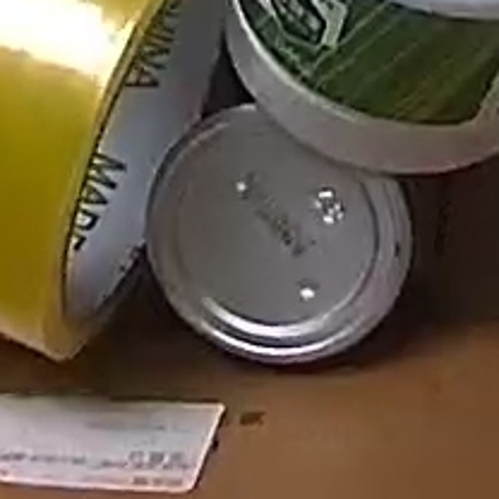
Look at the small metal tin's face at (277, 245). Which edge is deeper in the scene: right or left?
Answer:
left
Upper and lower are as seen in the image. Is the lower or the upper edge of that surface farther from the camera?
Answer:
lower
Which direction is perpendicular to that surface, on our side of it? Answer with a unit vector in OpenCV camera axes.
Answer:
[-0.29, 0.20, -0.94]
